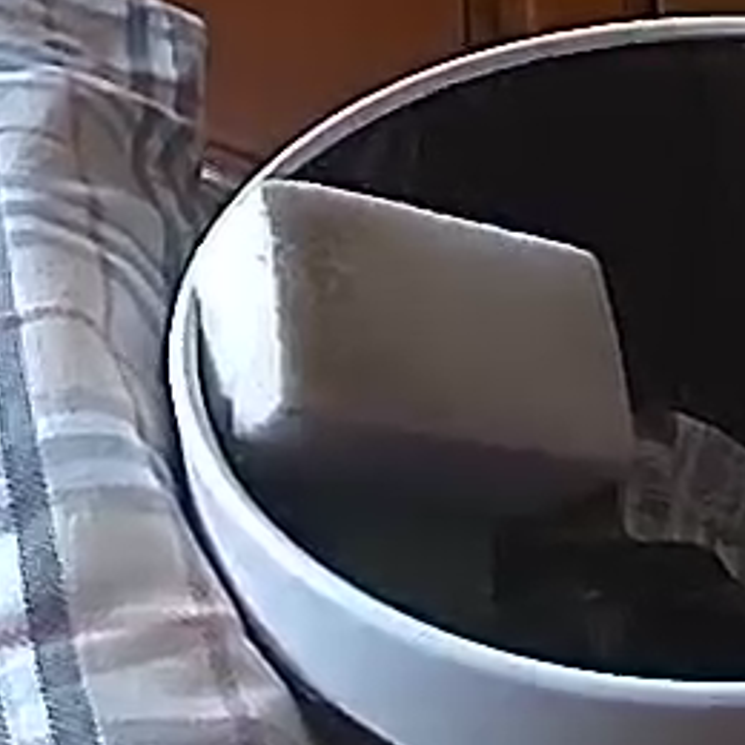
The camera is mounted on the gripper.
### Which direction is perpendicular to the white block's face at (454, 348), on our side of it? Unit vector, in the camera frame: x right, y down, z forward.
x=0.54, y=-0.40, z=-0.74

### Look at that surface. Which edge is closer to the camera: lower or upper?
the lower edge

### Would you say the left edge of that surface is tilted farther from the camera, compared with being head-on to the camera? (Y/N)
N

